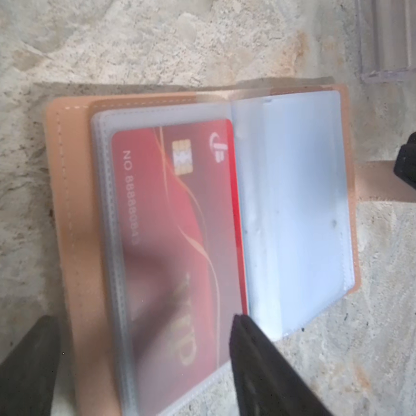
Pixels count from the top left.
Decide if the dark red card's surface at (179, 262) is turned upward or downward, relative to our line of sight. down
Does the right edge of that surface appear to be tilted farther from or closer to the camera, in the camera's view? farther
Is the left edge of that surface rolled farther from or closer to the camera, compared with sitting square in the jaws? closer
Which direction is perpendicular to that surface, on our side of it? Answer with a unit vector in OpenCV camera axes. (0.70, 0.11, -0.71)
